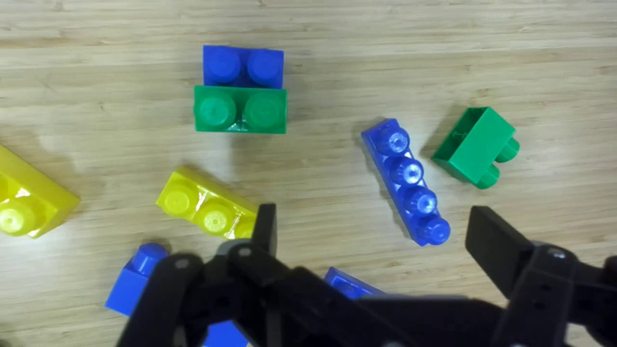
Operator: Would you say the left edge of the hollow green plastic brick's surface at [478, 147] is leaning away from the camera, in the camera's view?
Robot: no
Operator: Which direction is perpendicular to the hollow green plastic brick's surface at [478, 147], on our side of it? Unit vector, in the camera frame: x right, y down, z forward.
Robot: (0.17, 0.15, -0.97)
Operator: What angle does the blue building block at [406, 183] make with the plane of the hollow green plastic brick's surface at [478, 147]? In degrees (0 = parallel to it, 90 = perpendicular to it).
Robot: 3 degrees
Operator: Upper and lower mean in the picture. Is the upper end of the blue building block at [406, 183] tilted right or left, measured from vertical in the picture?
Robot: left
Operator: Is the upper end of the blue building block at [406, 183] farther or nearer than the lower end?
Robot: nearer
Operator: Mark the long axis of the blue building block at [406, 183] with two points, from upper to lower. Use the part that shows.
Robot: [378, 123] and [436, 245]
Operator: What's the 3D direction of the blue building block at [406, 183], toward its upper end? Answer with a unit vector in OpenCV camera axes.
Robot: (-0.47, -0.84, -0.26)
